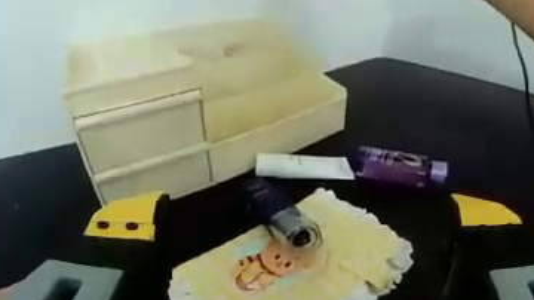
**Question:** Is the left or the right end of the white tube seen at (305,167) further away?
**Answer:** Right

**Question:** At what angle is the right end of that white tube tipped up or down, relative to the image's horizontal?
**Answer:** 2° down

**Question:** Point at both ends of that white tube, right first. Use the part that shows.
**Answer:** (354,168) and (256,164)

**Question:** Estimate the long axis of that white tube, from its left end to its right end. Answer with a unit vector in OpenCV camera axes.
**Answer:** (0.99, 0.07, 0.13)

